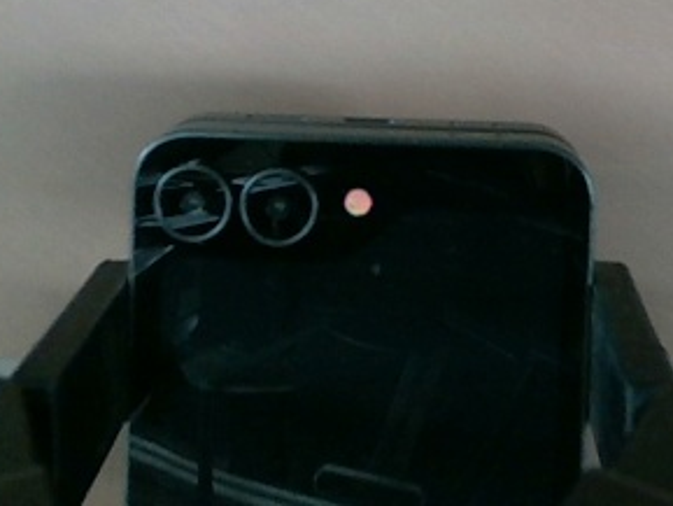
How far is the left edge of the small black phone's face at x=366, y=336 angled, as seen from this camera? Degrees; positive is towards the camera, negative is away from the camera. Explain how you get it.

Normal (right, down, forward): x=-0.10, y=0.33, z=-0.94
Result: -4

